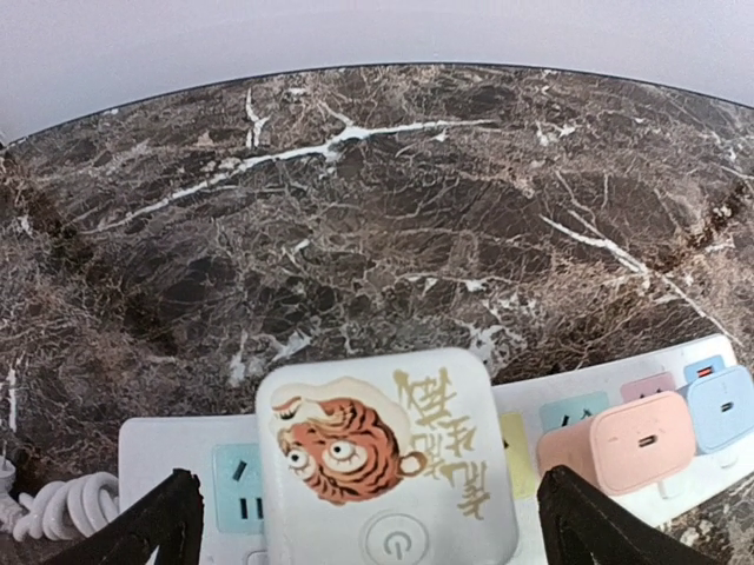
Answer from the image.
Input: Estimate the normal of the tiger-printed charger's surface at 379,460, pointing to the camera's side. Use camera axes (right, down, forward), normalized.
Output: [0.04, -0.46, -0.88]
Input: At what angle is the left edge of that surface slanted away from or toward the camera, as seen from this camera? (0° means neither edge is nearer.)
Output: toward the camera by 3 degrees
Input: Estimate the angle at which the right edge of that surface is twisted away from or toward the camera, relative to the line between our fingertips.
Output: away from the camera by 2 degrees
